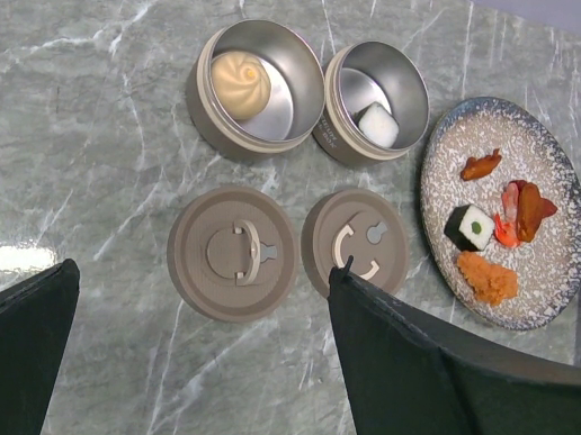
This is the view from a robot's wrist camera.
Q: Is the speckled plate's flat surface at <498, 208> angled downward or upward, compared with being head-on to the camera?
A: Up
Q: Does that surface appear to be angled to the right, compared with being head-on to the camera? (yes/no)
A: Yes
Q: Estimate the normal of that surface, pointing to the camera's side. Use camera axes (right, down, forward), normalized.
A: [0.51, -0.16, -0.85]
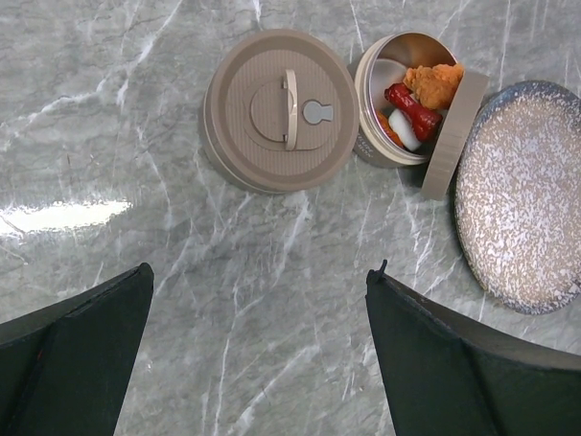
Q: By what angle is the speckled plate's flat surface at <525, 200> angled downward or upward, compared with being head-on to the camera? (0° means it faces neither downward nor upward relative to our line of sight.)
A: 3° up
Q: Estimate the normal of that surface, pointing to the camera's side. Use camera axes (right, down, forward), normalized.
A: [0.40, -0.01, -0.92]
